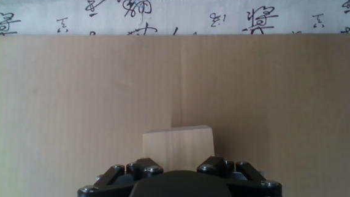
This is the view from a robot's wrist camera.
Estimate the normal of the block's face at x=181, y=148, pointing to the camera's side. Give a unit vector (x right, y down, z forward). (-0.02, -0.18, -0.98)
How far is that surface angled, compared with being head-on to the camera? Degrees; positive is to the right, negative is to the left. 0
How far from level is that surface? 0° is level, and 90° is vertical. 5°
